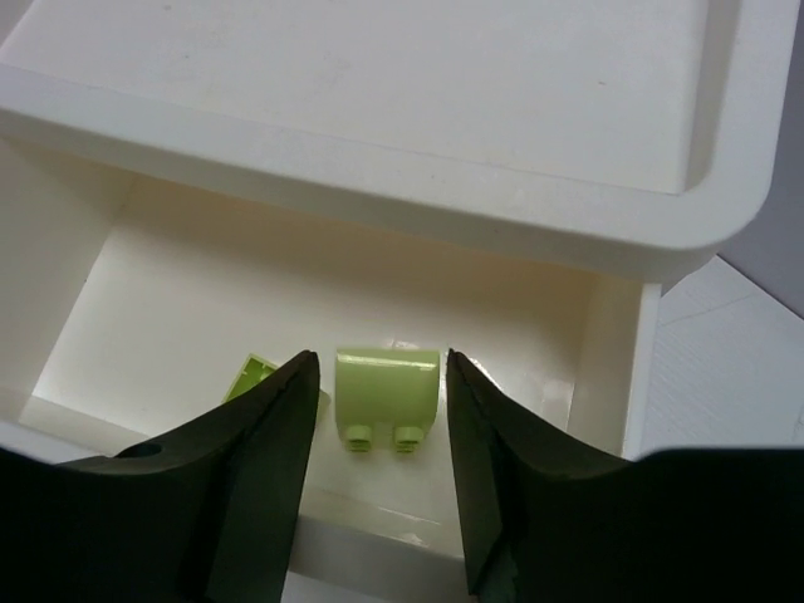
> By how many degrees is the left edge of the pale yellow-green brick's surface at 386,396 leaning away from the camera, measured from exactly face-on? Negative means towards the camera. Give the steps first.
Normal (right, down, forward): x=-0.02, y=0.38, z=-0.93
Result: 4
